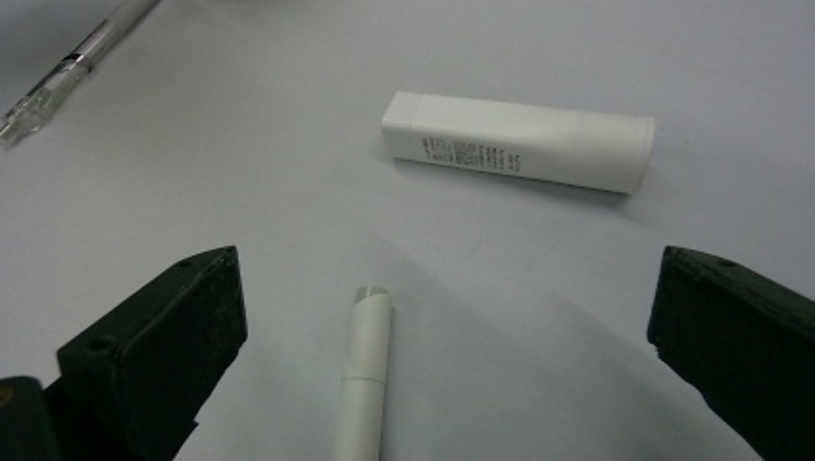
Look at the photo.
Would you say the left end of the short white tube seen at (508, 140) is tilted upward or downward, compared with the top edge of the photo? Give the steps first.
Ends: left (383, 121); right (648, 161)
Result: upward
